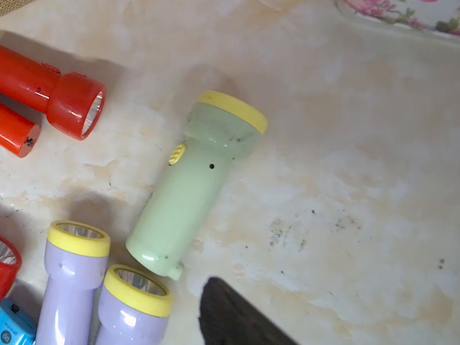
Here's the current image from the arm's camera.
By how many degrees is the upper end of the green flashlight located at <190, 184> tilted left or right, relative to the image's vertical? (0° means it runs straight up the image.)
right by 31 degrees
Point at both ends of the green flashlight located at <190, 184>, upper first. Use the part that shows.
<239, 100> and <142, 265>
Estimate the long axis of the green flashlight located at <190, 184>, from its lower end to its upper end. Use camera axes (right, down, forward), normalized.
x=0.50, y=-0.86, z=0.07
